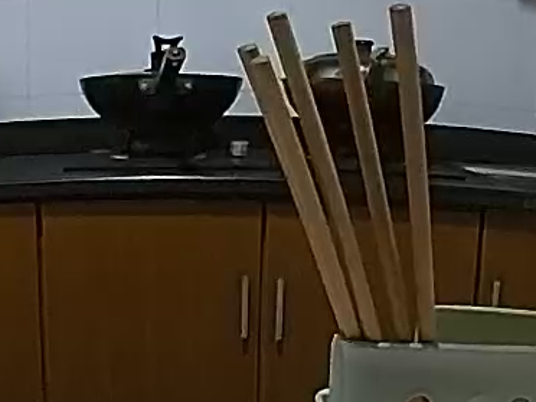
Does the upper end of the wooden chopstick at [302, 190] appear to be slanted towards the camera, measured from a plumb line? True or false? True.
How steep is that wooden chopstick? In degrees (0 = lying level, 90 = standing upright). 62 deg.
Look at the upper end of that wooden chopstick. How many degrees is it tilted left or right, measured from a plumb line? 20 deg left.
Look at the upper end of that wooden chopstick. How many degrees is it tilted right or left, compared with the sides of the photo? 19 deg left.
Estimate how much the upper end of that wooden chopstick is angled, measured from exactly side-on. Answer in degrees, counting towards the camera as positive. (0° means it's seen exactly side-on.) 25
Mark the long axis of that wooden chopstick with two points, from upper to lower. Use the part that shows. [250, 43] and [351, 339]
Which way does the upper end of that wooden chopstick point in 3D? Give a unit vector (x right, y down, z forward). x=-0.31, y=-0.86, z=-0.41
